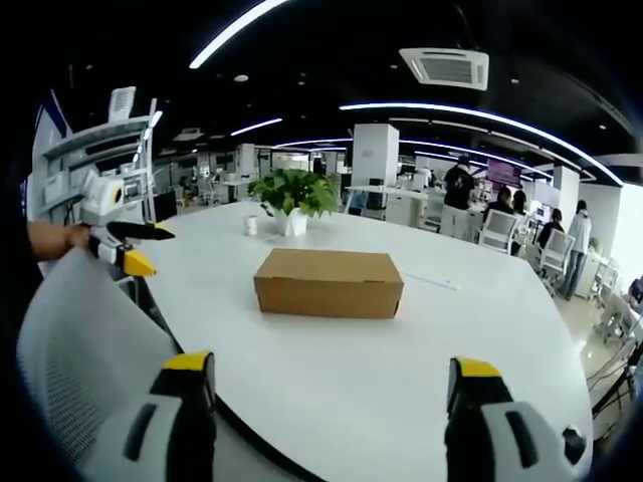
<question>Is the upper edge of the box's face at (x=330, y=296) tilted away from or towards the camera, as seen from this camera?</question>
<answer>Towards the camera</answer>
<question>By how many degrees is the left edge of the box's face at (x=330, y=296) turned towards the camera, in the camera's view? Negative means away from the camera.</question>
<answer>-3</answer>
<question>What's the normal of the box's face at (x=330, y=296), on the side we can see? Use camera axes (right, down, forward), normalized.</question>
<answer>x=-0.08, y=0.34, z=-0.94</answer>
